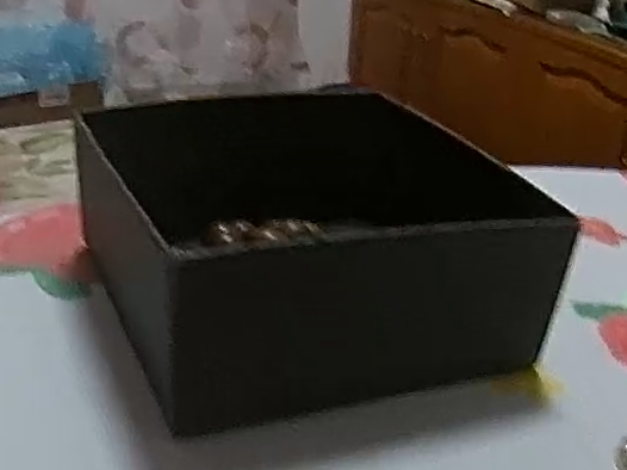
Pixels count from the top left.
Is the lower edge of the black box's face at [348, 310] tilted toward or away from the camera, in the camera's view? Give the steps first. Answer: Normal (right, down, forward): x=0.42, y=0.44, z=-0.79
Result: Away from the camera.
